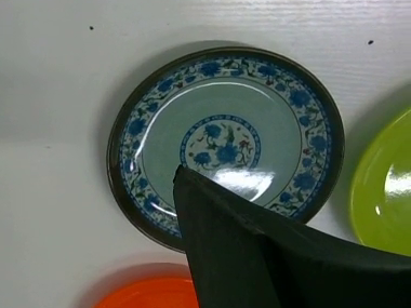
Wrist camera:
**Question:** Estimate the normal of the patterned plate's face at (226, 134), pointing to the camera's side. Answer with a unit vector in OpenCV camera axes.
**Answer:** (0.19, 0.41, -0.89)

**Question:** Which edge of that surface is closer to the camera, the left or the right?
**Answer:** left

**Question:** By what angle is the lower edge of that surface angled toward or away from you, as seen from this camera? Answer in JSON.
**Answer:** {"direction": "away", "degrees": 23}

